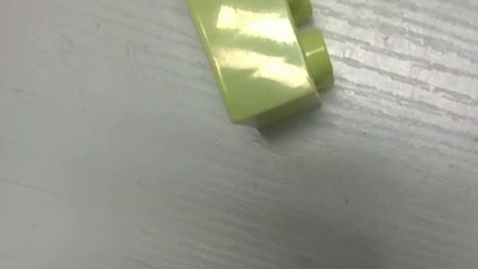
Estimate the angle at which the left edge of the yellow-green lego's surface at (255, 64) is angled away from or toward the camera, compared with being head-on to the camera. 9 degrees away.
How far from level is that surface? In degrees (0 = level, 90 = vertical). 2 degrees.
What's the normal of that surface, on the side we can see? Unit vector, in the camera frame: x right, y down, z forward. [-0.19, 0.02, -0.98]
